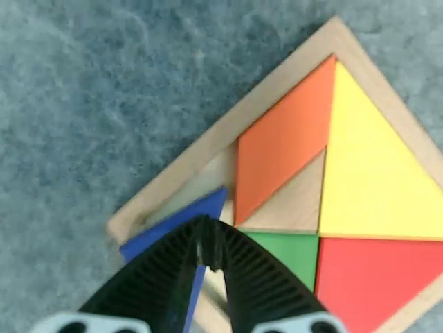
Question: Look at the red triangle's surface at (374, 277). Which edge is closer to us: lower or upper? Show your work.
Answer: Normal (right, down, forward): [0.06, 0.14, -0.99]
Result: Upper.

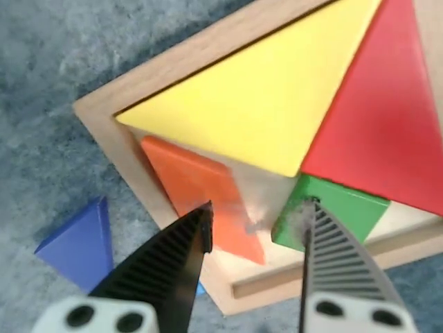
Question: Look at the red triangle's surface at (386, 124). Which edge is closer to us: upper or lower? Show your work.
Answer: Normal (right, down, forward): [-0.03, 0.45, -0.89]
Result: Upper.

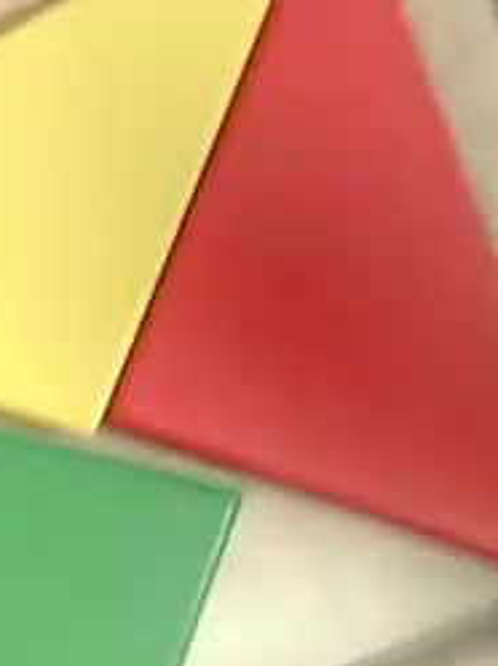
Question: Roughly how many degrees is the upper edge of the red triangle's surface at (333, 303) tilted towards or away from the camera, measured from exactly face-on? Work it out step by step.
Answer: Normal (right, down, forward): [0.36, -0.05, -0.93]
Result: 4 degrees away.

